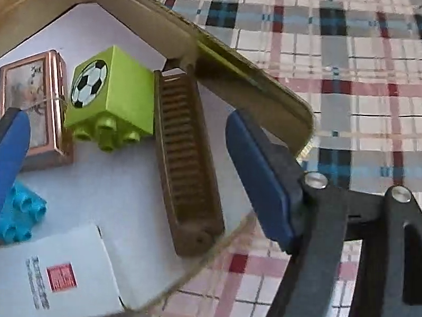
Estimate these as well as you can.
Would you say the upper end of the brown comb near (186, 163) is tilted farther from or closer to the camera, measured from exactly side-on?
Farther from the camera

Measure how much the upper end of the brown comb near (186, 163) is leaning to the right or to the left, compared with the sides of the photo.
To the left by 8°

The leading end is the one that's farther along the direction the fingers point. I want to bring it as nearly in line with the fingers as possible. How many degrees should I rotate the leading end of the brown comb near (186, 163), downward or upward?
Turn it downward by 27°

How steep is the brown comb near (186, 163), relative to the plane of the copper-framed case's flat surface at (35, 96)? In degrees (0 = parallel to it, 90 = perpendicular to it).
5°

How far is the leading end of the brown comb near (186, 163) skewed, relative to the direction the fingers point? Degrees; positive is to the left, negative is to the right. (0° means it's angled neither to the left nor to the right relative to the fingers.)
2

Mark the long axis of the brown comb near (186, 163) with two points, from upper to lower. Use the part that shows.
(172, 68) and (197, 257)

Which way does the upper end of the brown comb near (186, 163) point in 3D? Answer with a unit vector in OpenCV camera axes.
(-0.18, -0.90, 0.40)

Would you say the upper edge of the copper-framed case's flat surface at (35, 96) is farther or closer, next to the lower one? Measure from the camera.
Farther

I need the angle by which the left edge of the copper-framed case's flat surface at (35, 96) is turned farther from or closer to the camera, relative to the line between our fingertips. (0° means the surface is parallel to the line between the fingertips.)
Farther from the camera by 15°

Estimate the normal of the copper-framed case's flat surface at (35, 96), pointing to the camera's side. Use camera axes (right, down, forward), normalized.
(-0.03, -0.32, -0.95)

